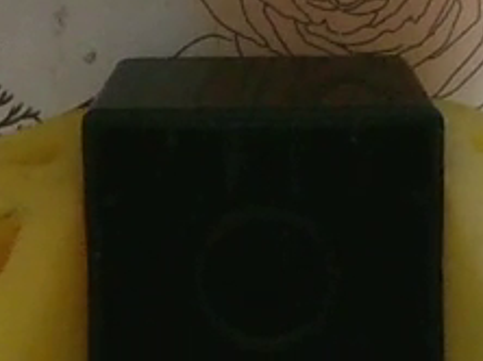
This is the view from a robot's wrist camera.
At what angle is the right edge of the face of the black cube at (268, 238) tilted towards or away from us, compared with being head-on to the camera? 1 degree towards
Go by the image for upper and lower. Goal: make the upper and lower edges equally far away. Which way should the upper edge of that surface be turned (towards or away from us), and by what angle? Turn it 28 degrees away from us
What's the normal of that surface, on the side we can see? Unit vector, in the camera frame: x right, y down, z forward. (-0.05, 0.42, -0.90)
